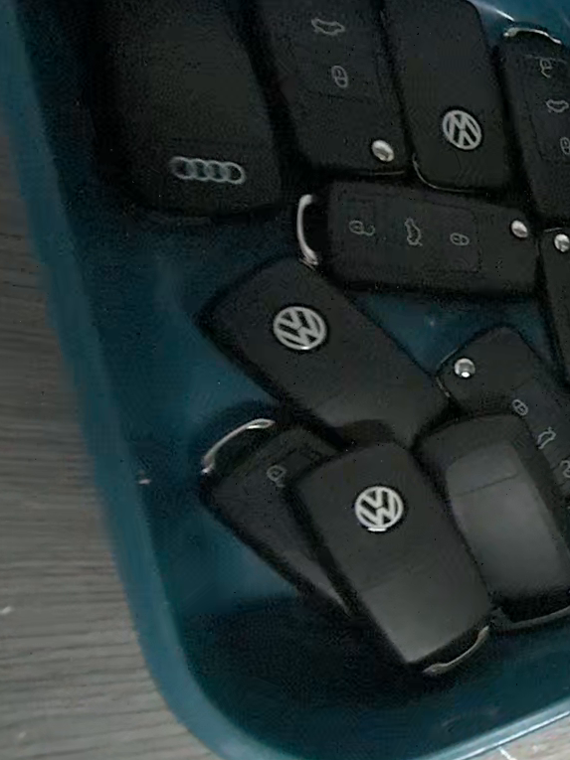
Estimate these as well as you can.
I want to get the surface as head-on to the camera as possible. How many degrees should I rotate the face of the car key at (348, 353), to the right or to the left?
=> turn it left by 13°
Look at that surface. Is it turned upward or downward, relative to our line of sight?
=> up
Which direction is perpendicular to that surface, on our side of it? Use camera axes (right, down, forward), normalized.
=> (0.16, -0.21, -0.97)
